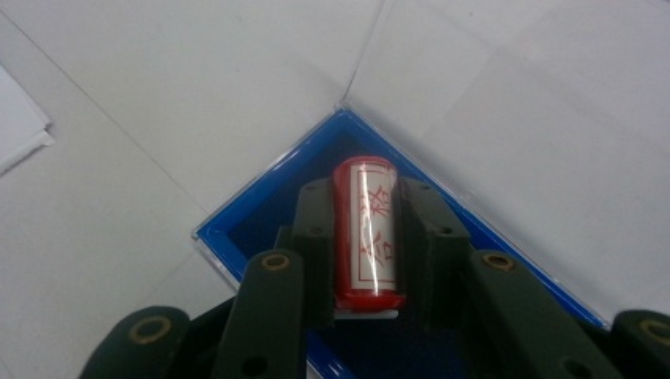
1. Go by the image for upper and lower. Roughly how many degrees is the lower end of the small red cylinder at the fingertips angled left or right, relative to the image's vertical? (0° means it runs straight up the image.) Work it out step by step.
Ends: lower (367,311); upper (366,156)
Result: 0°.
